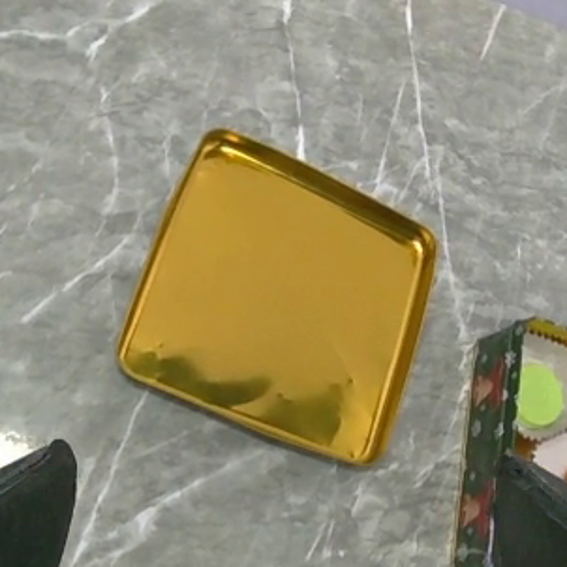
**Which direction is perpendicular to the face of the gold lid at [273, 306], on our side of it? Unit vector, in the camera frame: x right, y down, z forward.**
(0.32, -0.32, -0.89)

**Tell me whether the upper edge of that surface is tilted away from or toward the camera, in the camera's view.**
Away

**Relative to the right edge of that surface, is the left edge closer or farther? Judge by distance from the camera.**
Closer

